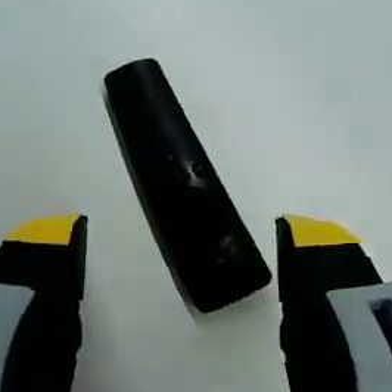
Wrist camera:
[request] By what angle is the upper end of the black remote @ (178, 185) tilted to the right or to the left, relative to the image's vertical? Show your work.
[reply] Ends: upper (126, 64); lower (234, 302)
Result: 24 degrees to the left.
